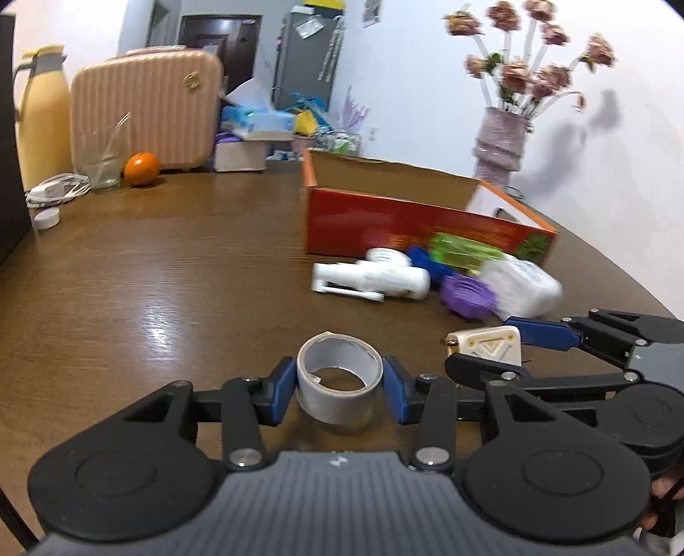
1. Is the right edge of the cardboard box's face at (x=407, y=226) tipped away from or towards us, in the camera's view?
Away from us
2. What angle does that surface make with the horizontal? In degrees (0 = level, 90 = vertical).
88°
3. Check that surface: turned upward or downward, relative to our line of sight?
Downward
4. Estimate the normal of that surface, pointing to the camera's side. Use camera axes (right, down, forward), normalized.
(0.12, 0.58, -0.81)
